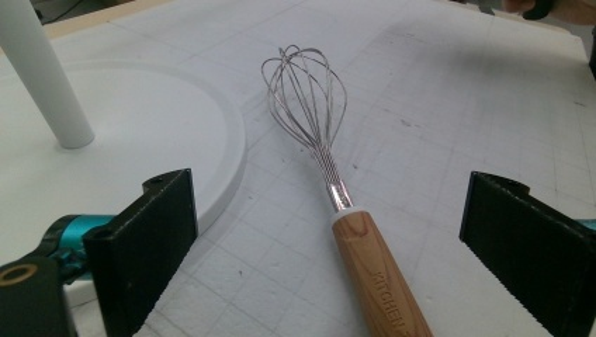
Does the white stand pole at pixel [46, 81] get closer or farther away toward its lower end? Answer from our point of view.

Farther away.

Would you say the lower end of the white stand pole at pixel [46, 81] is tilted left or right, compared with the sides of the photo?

Right.

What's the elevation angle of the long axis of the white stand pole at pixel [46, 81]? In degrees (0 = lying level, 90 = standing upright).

87°.

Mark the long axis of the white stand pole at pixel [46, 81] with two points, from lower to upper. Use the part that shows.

[78, 147] and [6, 0]

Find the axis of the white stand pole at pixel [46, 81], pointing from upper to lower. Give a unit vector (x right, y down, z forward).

[-0.12, 0.73, 0.68]

